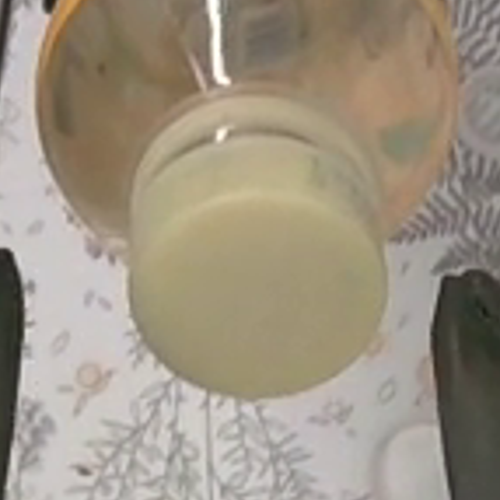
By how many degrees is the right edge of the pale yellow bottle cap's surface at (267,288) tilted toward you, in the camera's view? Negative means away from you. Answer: -3
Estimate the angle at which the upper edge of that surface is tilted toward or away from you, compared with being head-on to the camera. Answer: 31° toward me.
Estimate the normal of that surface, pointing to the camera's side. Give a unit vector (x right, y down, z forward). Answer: x=0.04, y=0.50, z=-0.87
